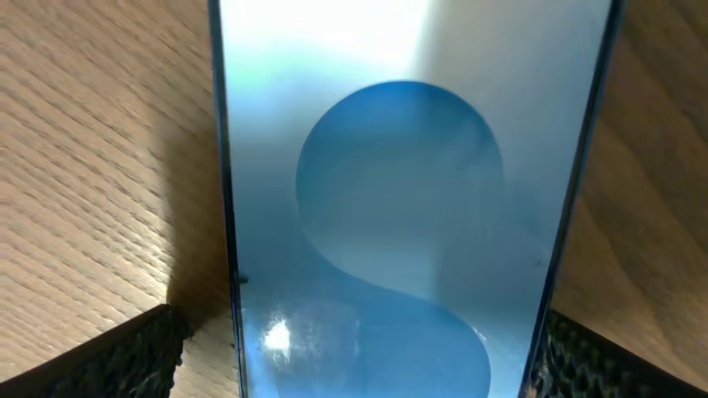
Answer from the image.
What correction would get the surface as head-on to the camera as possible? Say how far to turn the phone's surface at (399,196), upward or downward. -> Turn it up by 17°.
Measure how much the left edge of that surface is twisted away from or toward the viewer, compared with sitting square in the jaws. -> 0°.
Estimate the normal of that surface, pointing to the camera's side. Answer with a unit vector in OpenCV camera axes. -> [-0.01, 0.30, -0.95]
